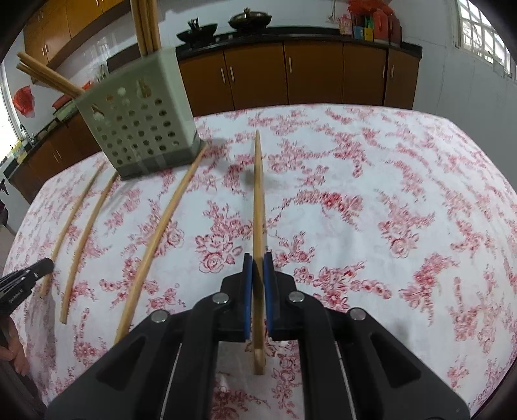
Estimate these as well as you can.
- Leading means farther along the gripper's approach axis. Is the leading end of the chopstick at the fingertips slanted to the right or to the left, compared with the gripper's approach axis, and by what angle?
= 0 deg
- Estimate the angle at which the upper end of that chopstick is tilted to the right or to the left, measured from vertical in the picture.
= 0 deg
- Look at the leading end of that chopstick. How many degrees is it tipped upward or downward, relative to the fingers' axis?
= up by 35 deg
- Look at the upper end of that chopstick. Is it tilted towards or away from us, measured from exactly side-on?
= away
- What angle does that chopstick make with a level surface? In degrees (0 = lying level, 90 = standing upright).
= 0 deg
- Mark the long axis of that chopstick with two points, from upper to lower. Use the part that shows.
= (258, 130) and (258, 374)
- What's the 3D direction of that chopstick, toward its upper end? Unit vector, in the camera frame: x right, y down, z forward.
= (0.00, -0.76, 0.65)
